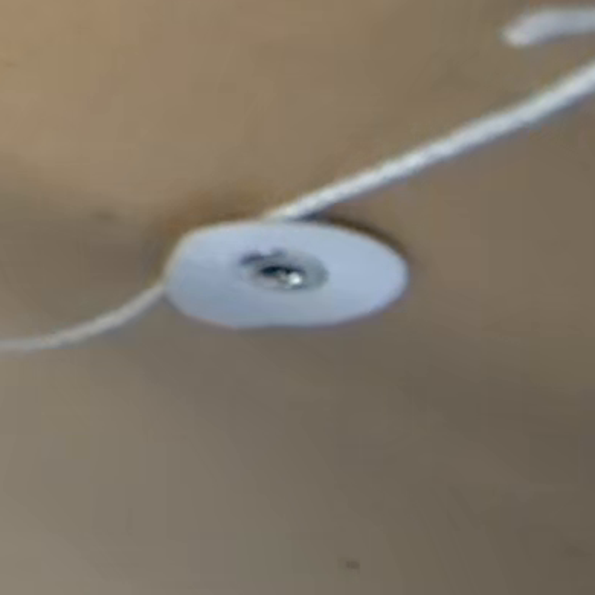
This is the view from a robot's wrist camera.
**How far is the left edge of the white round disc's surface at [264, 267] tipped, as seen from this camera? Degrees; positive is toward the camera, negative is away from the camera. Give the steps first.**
Normal (right, down, forward): [0.06, 0.92, -0.40]
Result: 6

